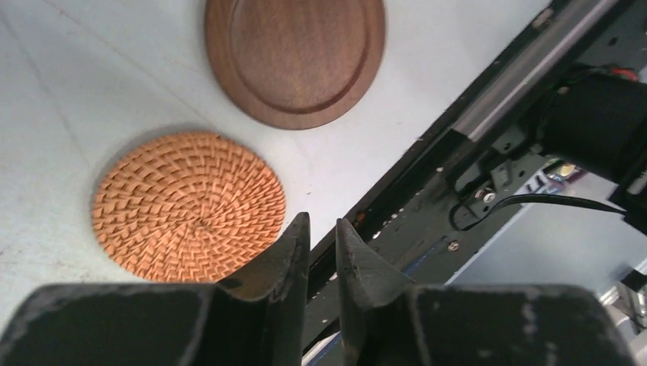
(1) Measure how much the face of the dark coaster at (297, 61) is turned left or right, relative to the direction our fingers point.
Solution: right by 22 deg
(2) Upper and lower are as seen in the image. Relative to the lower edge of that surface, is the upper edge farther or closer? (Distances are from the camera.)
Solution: closer
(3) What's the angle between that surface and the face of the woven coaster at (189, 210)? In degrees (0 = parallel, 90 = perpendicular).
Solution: 1 deg
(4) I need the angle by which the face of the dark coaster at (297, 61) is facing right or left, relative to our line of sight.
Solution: right by 17 deg
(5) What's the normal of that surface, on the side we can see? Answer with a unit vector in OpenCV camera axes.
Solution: x=0.36, y=0.48, z=-0.80
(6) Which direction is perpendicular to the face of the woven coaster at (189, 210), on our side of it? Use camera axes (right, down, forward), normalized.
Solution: x=0.37, y=0.50, z=-0.78
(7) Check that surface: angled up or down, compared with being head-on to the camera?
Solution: down
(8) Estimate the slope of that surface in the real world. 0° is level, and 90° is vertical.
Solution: 2 deg
